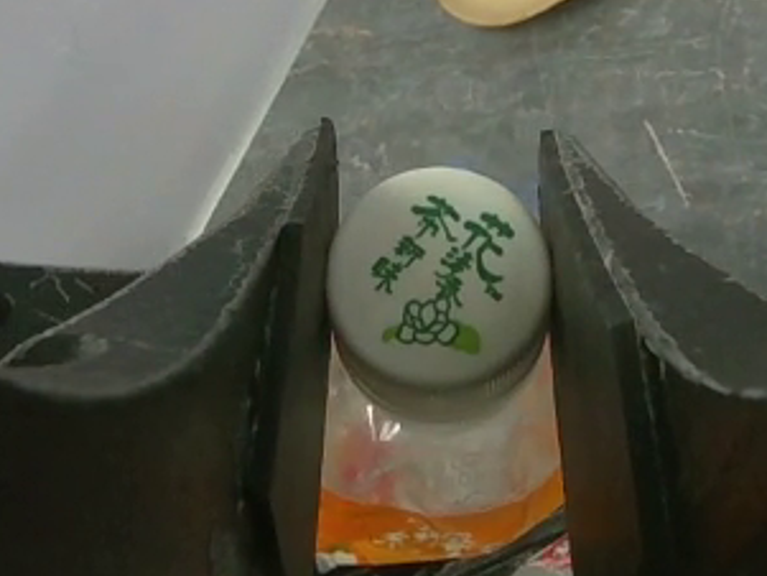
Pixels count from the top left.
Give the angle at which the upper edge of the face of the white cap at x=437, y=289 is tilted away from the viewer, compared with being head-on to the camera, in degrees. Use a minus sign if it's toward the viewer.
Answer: 19
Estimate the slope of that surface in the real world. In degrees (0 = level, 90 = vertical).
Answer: 33°
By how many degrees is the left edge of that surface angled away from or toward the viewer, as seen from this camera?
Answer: 2° away from the viewer
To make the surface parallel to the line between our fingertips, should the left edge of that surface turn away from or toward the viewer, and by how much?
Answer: turn it 1° toward the viewer
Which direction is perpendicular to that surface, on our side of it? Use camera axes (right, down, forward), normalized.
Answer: x=-0.08, y=-0.33, z=-0.94
